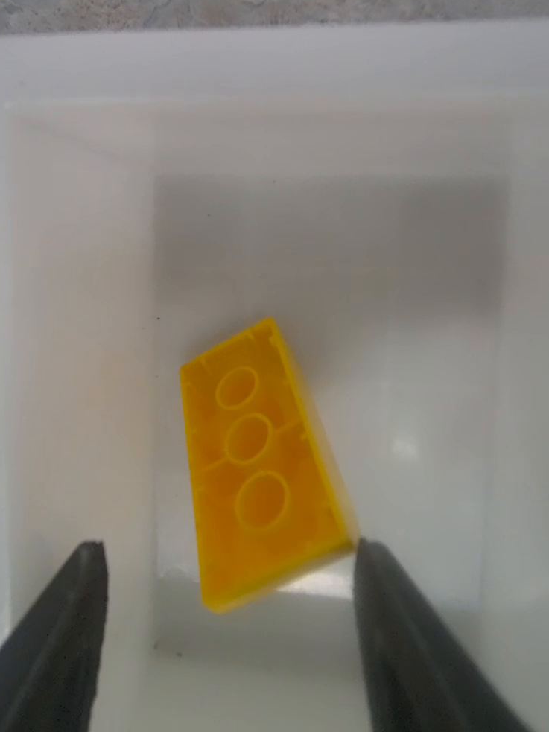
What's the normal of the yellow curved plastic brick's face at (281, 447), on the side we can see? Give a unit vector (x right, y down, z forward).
[-0.42, -0.58, -0.69]

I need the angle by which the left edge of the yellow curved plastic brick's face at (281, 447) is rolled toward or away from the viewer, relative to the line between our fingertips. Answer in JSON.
{"direction": "away", "degrees": 29}

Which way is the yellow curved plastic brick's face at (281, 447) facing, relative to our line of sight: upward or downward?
up

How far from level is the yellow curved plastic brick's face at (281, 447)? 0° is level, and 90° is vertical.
55 degrees

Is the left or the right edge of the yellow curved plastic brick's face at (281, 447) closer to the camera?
the right edge

